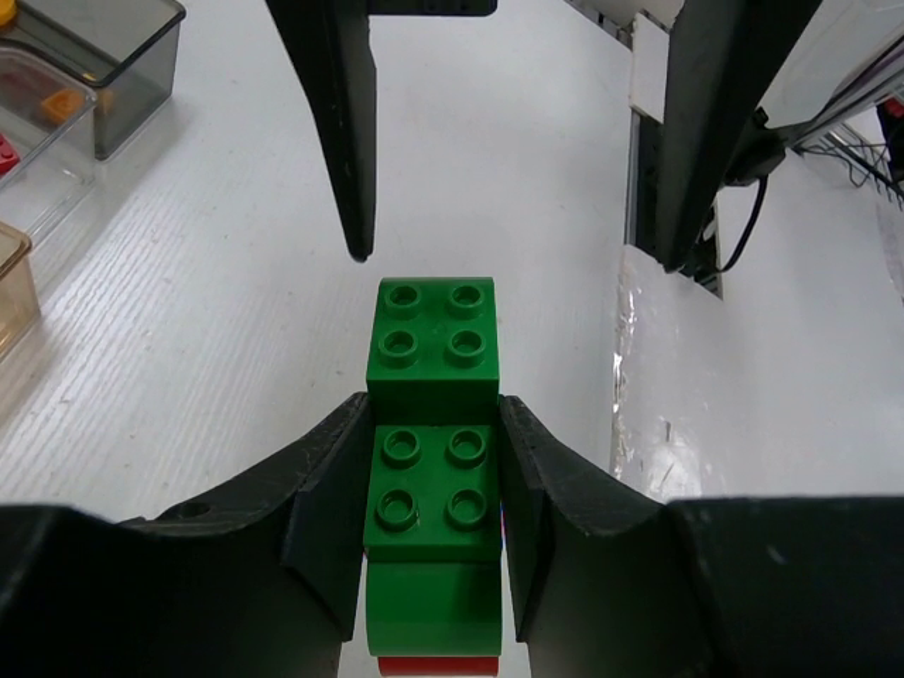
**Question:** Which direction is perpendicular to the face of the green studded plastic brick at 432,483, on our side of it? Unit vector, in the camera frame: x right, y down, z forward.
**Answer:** x=0.02, y=-0.64, z=-0.77

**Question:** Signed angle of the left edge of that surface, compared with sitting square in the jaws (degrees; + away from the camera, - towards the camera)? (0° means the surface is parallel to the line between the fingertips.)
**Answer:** -2

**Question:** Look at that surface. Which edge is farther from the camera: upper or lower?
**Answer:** upper

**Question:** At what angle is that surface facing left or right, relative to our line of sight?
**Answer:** 0 degrees

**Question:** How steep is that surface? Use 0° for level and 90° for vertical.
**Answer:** 30 degrees

